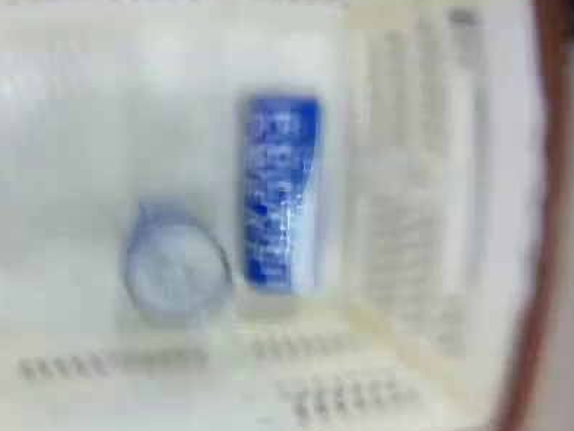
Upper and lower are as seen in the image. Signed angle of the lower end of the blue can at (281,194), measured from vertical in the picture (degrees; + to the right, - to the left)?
-1

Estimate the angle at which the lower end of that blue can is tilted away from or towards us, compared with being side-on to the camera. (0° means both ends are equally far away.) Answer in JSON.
{"direction": "away", "degrees": 4}

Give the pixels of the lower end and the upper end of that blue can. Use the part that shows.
(277,293) and (281,96)

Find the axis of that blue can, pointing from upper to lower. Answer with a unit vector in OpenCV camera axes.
[-0.04, 0.99, 0.11]

